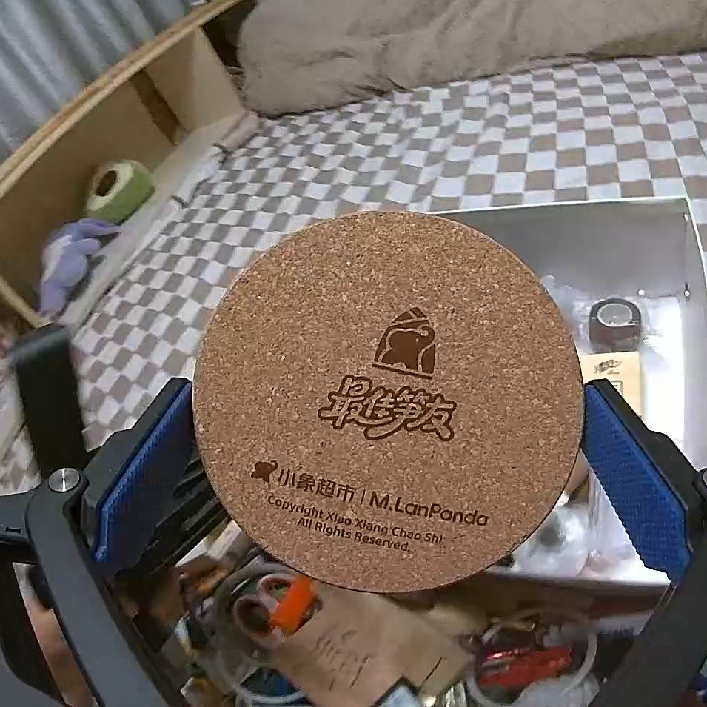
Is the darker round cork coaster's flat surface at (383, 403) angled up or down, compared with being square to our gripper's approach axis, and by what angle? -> 31° up
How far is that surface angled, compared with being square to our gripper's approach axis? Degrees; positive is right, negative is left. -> 1
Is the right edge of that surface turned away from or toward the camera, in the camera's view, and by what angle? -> 0°
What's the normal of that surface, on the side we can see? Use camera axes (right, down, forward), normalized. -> [-0.06, -0.05, -1.00]
